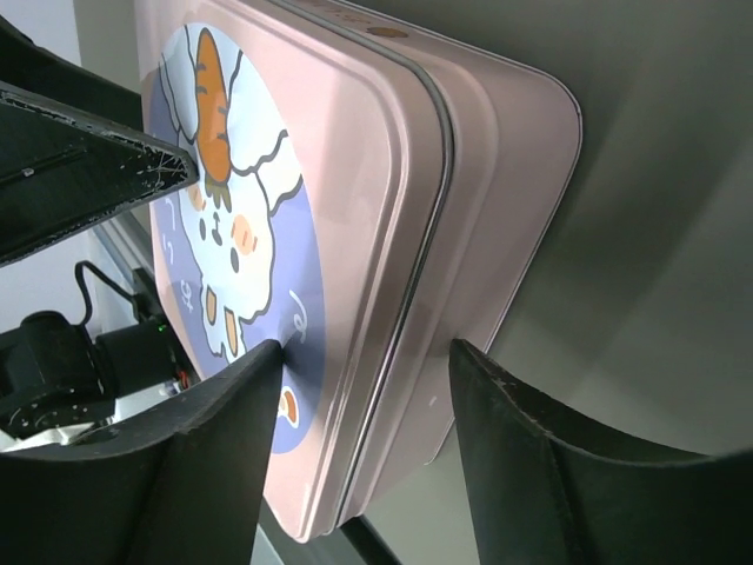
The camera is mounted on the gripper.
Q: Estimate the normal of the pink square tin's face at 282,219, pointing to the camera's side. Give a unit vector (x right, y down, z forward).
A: x=-0.77, y=0.22, z=-0.60
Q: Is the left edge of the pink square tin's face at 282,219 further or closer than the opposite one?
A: further
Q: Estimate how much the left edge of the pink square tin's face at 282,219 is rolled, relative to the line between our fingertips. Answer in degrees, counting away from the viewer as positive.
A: 51
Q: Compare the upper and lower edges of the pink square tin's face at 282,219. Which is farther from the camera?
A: lower
